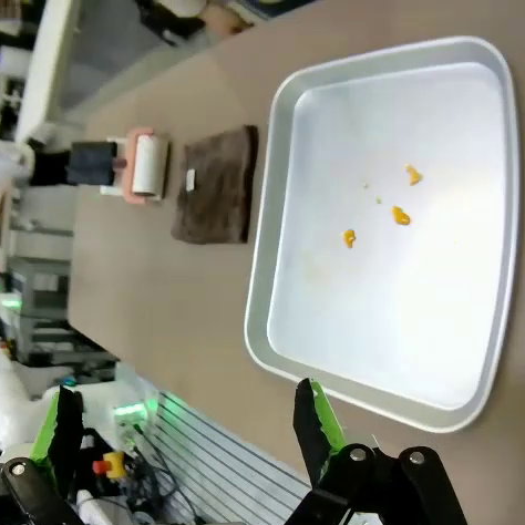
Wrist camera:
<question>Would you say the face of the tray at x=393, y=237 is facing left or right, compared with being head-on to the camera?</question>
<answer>left</answer>
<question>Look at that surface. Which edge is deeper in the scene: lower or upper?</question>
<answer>upper</answer>
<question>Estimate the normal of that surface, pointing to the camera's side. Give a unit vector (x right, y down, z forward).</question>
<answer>x=-0.69, y=-0.09, z=-0.72</answer>
